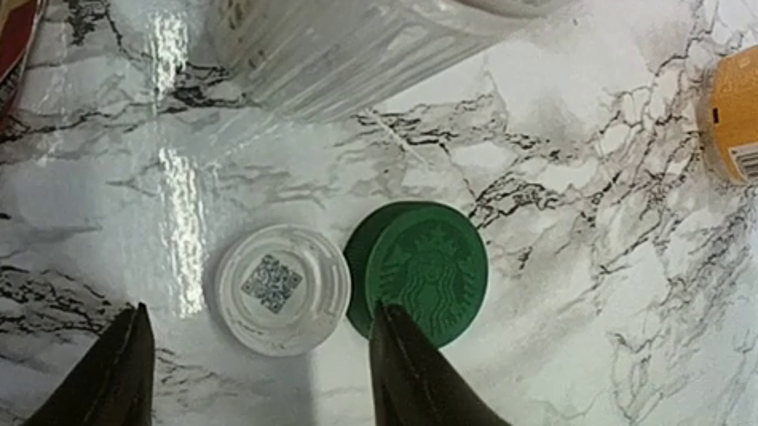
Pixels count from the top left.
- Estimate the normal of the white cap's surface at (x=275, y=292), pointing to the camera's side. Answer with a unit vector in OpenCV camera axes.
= x=0.47, y=-0.03, z=-0.88
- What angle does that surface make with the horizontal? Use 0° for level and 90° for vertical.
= 0 degrees
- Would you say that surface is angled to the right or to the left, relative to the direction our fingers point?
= To the right
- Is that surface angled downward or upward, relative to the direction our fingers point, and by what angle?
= Upward by 42 degrees
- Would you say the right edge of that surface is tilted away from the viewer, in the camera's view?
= Yes
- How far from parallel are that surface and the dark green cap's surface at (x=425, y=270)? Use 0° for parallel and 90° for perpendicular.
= 0 degrees
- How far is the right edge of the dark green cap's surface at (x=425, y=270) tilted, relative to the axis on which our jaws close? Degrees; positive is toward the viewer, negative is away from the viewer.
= -17
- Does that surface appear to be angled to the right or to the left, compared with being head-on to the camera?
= To the right
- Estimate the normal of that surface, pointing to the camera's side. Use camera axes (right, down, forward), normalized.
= x=0.47, y=-0.03, z=-0.88
